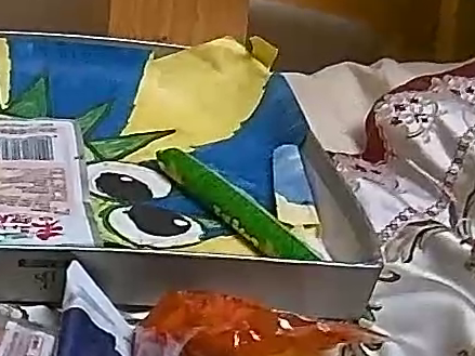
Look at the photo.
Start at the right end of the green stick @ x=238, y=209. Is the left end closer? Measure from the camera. No.
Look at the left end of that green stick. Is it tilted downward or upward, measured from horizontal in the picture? Upward.
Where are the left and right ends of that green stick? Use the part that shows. x=159, y=152 and x=313, y=269
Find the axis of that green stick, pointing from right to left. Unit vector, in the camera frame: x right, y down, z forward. (-0.67, -0.46, 0.58)
